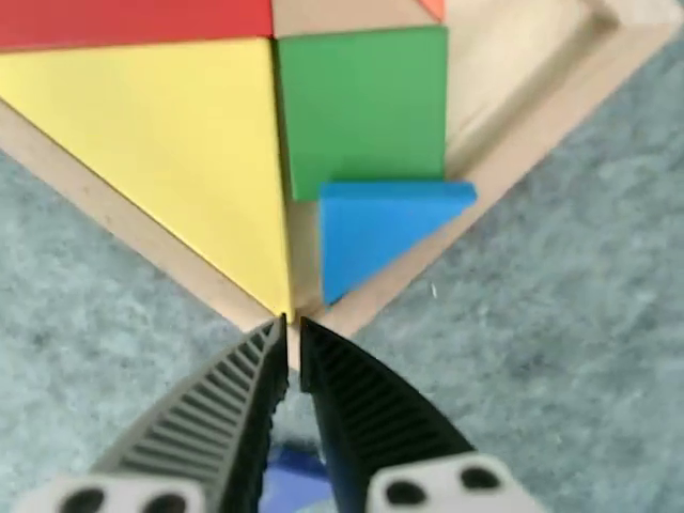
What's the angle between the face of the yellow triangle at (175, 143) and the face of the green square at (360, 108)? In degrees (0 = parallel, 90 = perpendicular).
2°
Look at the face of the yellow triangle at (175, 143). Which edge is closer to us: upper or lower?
upper
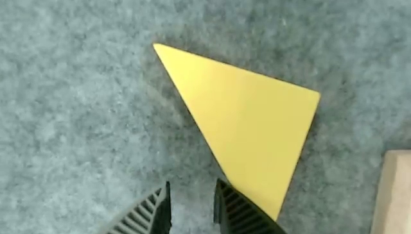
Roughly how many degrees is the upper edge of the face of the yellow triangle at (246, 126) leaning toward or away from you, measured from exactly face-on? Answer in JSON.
{"direction": "toward", "degrees": 6}
